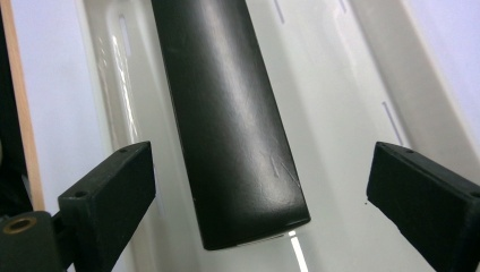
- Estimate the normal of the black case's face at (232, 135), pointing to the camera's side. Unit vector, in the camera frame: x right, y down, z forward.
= (0.00, -0.18, -0.98)
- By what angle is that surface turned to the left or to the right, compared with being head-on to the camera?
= left by 2°
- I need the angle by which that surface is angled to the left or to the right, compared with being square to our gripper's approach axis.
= left by 1°
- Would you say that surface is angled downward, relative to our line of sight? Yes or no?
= no
